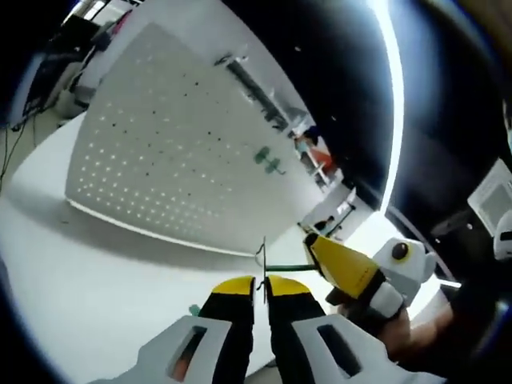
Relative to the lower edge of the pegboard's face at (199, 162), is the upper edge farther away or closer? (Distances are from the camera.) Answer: closer
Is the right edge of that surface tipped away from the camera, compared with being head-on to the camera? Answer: yes
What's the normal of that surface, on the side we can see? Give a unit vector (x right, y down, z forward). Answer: [0.45, 0.60, -0.66]
